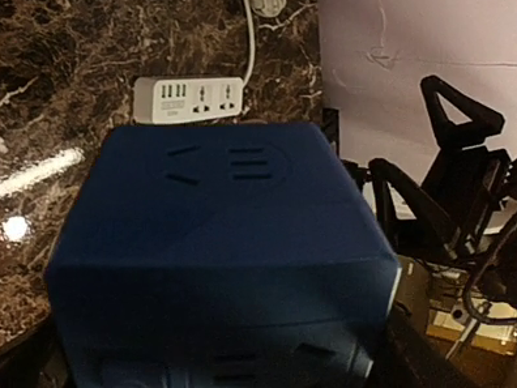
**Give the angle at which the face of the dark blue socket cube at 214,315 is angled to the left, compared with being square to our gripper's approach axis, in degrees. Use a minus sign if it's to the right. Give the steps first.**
Normal (right, down, forward): x=0.12, y=0.49, z=-0.86
Fingers: x=-0.08, y=-0.63, z=0.77
Result: -2

